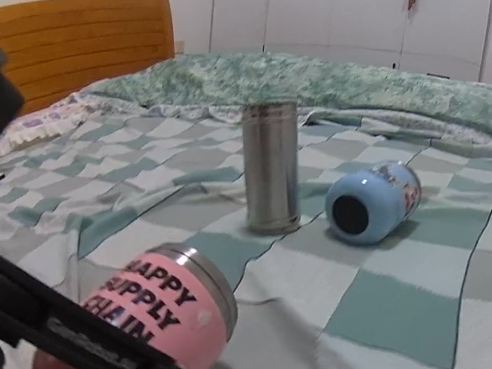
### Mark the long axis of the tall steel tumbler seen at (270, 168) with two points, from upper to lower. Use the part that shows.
(268, 102) and (273, 234)

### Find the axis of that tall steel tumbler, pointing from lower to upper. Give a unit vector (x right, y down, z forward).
[-0.09, -0.98, -0.19]

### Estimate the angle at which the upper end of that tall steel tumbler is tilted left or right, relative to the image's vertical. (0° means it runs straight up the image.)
left by 2 degrees

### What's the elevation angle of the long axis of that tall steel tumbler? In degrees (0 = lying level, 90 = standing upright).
82 degrees

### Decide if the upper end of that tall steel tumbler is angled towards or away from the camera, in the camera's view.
towards

